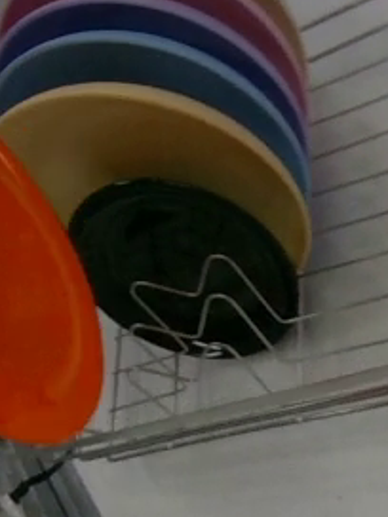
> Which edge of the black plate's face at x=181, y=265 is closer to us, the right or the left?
Right
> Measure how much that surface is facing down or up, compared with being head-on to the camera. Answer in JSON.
{"direction": "down", "degrees": 39}
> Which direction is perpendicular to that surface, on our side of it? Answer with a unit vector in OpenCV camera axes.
[-0.30, 0.59, -0.75]
